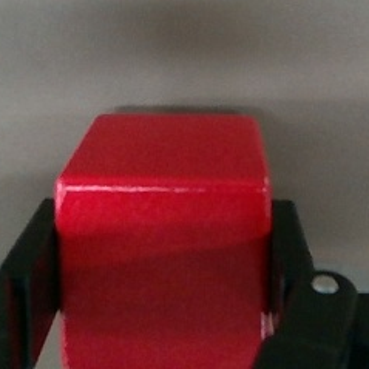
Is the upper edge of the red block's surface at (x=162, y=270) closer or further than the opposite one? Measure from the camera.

closer

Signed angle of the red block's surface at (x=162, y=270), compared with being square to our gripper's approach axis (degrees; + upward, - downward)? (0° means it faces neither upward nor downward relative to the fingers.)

-1

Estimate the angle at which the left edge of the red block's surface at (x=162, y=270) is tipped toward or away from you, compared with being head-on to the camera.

away from me by 4°

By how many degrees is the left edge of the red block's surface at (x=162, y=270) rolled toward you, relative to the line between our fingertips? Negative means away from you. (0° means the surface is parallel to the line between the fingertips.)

0

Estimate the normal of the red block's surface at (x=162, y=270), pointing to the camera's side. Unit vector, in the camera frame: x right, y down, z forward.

x=-0.03, y=0.39, z=-0.92

